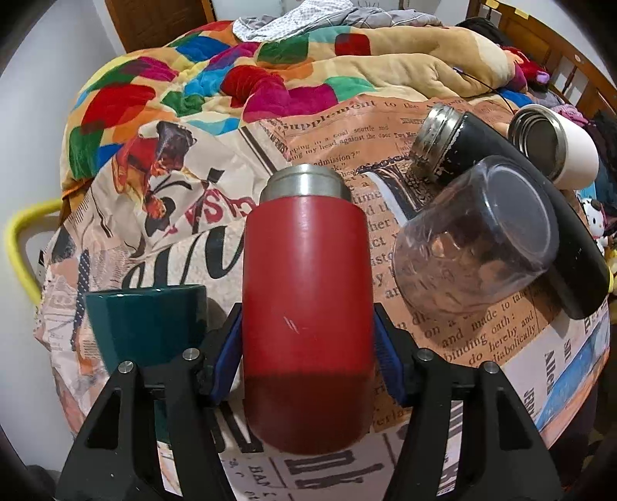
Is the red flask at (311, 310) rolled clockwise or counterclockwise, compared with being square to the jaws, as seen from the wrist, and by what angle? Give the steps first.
Ends: upper (307, 164); lower (314, 454)
Axis, lower to upper (right, down, forward): x=-0.02, y=-0.97, z=0.24
Fingers: x=-0.01, y=-0.27, z=0.96
Result: 2 deg counterclockwise

